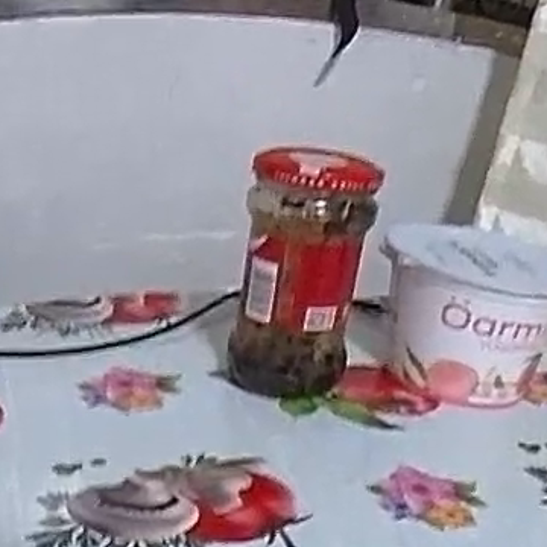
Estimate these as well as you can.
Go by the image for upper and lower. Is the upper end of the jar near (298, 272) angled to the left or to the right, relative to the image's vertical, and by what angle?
to the right by 8 deg
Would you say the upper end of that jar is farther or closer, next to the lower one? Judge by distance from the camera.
closer
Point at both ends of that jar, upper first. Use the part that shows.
(317, 148) and (281, 398)
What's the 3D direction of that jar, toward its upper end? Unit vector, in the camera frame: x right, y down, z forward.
(0.10, -0.93, -0.34)
